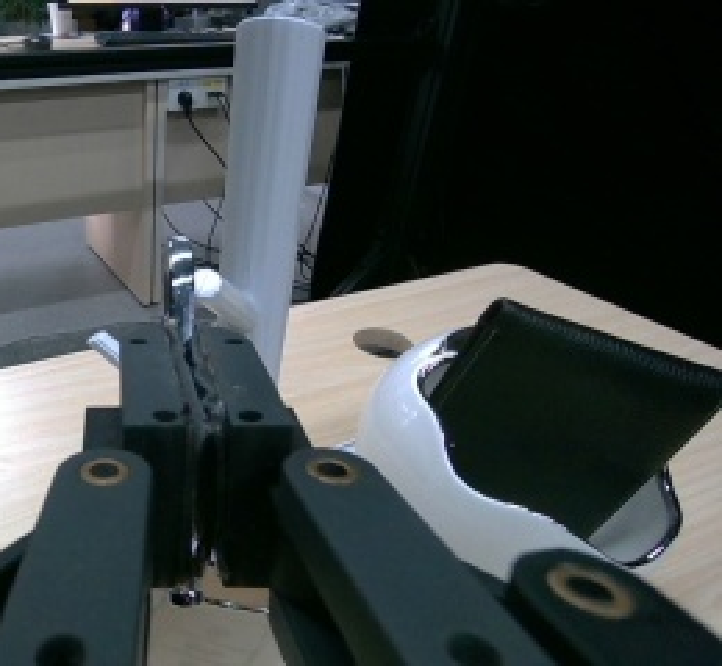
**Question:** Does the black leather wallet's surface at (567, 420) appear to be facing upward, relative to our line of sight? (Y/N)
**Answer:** N

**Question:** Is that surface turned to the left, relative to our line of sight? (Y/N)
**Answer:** N

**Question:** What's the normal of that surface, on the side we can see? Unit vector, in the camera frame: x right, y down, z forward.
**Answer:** [0.07, 0.39, -0.92]

